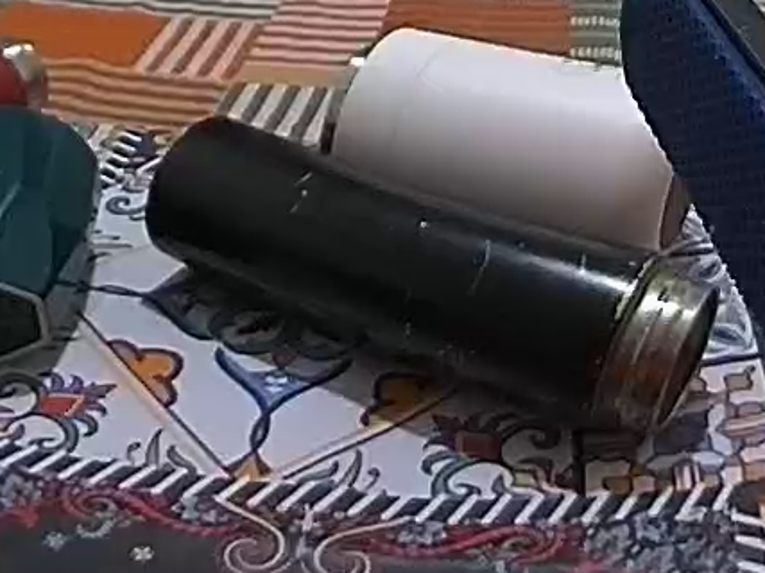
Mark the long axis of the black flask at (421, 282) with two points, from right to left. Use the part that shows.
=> (692, 375) and (156, 166)
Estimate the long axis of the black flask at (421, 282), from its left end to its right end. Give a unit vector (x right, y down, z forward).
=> x=0.83, y=0.38, z=-0.42
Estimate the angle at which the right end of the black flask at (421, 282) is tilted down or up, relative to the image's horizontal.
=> Down by 21°.
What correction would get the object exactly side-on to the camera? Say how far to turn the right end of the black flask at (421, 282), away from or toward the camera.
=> Turn it away from the camera by 25°.
